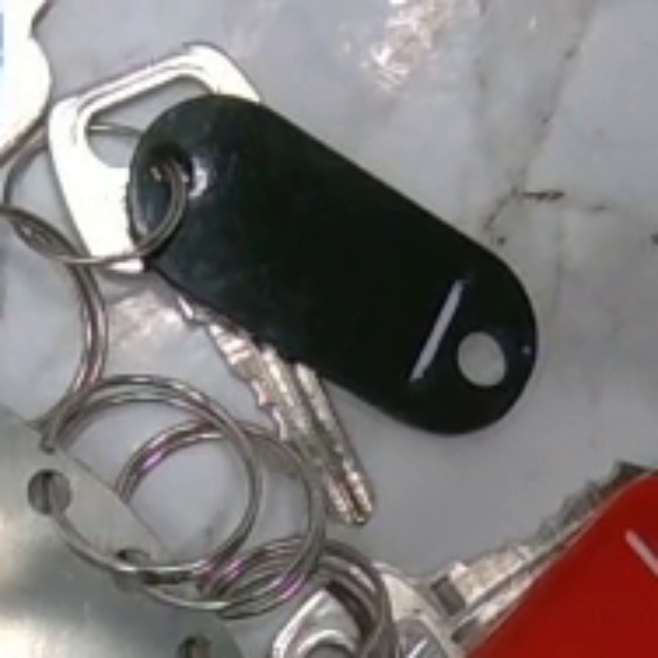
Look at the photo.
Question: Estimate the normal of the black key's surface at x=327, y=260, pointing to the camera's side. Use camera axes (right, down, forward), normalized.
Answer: (0.18, -0.21, -0.96)

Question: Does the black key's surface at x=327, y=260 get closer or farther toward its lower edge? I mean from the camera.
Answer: Closer

